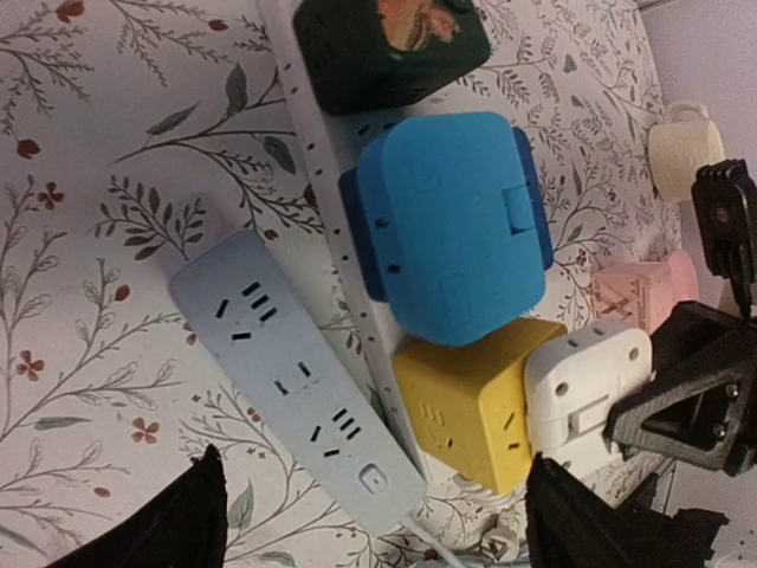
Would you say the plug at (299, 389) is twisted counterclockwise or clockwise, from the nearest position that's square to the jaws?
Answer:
counterclockwise
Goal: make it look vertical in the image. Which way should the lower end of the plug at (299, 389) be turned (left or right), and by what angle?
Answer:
turn it 35 degrees left
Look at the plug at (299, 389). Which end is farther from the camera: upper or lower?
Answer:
lower
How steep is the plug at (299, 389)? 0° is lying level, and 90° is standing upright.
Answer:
0 degrees
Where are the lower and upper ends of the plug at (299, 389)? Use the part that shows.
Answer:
(400, 522) and (210, 249)
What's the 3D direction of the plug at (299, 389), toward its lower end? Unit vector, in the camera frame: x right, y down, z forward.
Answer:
[0.45, 0.84, 0.29]
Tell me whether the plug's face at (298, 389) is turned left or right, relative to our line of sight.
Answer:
right
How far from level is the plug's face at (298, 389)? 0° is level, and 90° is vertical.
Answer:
4 degrees
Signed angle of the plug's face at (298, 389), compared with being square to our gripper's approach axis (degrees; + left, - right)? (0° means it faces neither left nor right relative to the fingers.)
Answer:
-28
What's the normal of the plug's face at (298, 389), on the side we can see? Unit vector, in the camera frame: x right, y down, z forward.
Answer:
[0.44, 0.06, -0.89]
